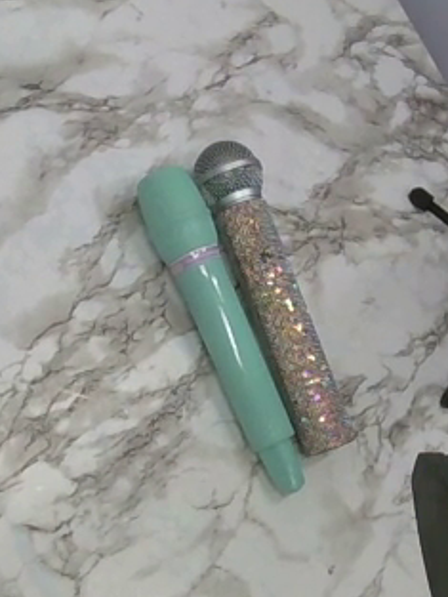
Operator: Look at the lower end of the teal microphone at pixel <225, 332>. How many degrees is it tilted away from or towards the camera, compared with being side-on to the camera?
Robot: 3 degrees towards the camera
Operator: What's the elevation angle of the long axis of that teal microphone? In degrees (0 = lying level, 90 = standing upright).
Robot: 4 degrees
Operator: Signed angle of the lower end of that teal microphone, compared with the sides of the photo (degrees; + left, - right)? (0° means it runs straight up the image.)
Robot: -23
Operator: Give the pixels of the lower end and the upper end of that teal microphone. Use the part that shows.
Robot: <293, 492> and <156, 169>
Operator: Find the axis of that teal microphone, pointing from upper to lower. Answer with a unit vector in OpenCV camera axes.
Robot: x=0.39, y=0.92, z=-0.10
